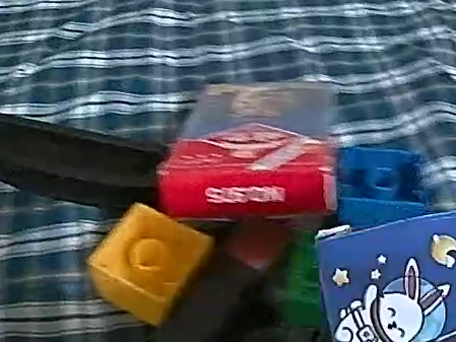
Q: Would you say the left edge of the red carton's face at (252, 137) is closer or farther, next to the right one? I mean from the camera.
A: farther
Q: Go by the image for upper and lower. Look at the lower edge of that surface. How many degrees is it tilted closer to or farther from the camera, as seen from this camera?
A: closer by 65 deg
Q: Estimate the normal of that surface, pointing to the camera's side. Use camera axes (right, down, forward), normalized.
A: [-0.10, -0.88, -0.47]
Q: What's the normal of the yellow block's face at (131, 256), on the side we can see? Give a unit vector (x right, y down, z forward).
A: [0.01, -0.62, -0.78]
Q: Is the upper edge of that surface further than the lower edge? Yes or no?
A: yes
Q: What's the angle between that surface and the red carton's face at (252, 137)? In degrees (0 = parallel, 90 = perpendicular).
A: 24 deg
